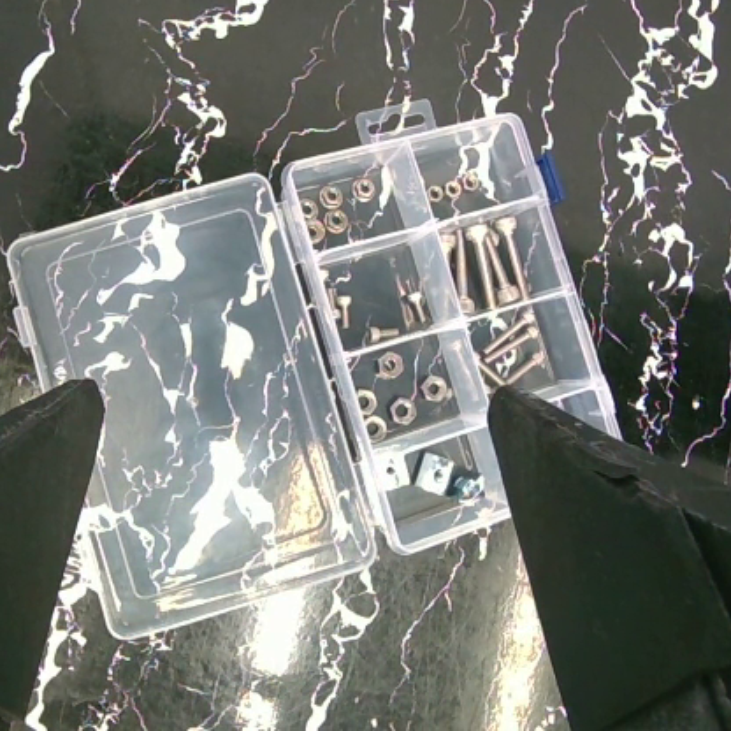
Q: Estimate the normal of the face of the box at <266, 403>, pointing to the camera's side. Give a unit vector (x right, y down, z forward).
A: [0.24, -0.04, -0.97]
